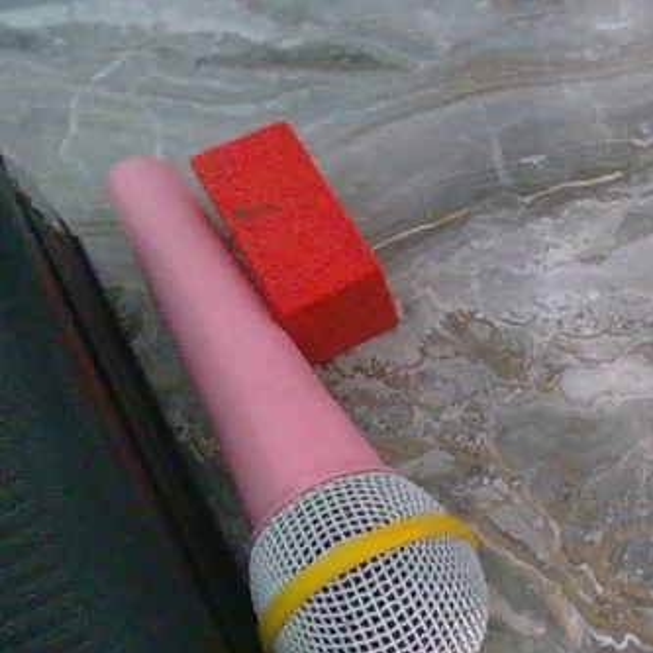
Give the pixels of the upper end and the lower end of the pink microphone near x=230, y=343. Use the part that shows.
x=125, y=161 and x=320, y=500
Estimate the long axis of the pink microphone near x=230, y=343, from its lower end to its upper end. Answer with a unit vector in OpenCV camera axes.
(-0.39, -0.64, 0.66)
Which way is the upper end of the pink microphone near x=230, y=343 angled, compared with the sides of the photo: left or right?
Left.
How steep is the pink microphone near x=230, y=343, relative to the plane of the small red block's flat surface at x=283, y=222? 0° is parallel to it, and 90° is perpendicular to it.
8°.
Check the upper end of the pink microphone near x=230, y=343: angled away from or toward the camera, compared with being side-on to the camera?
Away.
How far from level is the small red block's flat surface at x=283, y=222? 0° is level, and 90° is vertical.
0°.
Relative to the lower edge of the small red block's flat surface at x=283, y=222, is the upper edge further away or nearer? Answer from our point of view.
Further away.
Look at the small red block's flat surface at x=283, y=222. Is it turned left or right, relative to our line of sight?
Left.
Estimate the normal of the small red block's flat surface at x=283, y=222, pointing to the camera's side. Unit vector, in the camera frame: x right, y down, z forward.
(-0.24, -0.49, -0.84)
